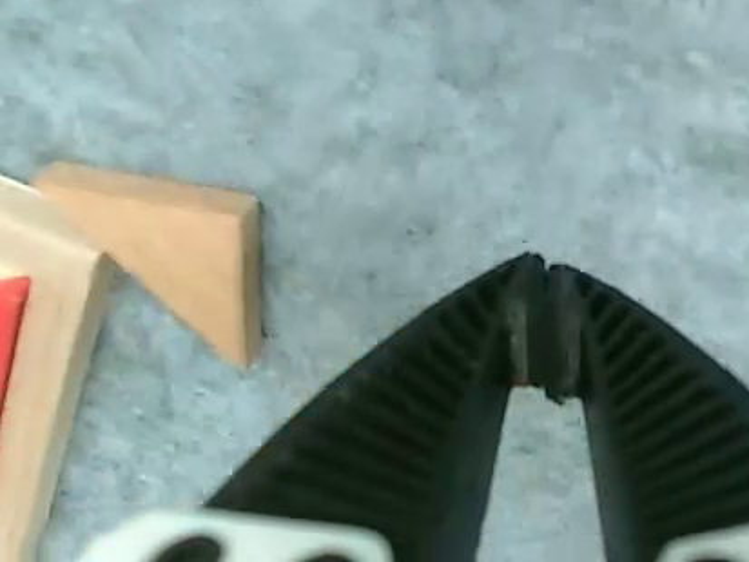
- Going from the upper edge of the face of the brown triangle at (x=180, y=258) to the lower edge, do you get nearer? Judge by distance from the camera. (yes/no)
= No.
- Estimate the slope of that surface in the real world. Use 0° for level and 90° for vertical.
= 2 deg.
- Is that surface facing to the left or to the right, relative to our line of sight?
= Left.
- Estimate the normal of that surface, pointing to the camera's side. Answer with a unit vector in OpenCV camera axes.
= (-0.28, 0.59, -0.75)
